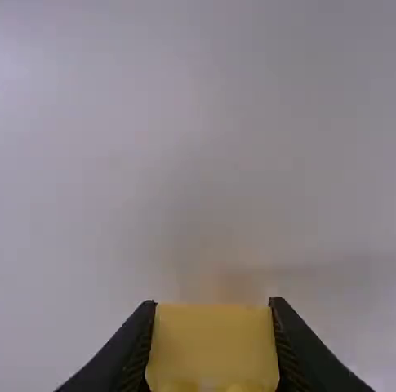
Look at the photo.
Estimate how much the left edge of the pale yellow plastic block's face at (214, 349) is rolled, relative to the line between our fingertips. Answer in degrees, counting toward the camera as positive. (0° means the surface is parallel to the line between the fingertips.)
0
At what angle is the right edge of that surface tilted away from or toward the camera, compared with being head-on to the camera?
Toward the camera by 1°
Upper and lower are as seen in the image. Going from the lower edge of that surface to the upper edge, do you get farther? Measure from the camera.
Yes
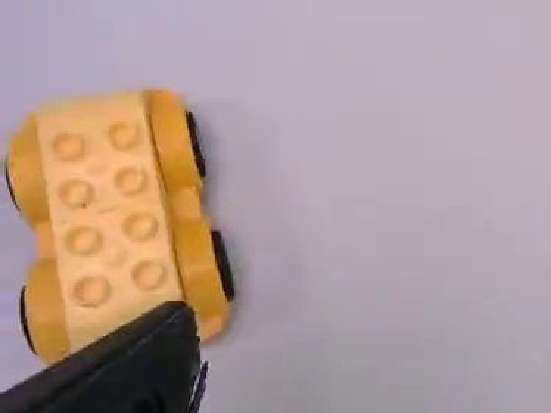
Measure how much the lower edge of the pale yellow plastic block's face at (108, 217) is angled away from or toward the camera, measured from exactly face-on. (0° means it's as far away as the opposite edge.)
Toward the camera by 8°
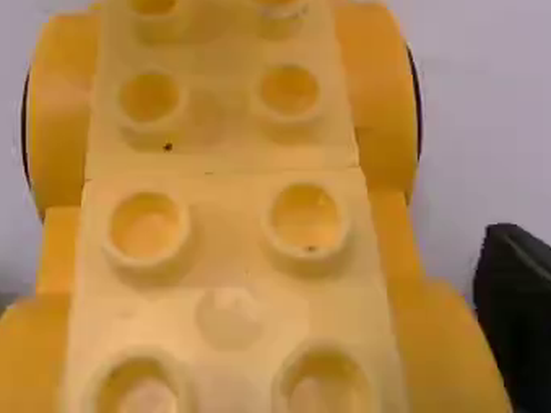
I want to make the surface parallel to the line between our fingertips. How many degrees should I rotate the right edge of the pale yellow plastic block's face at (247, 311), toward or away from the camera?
Turn it away from the camera by 1°
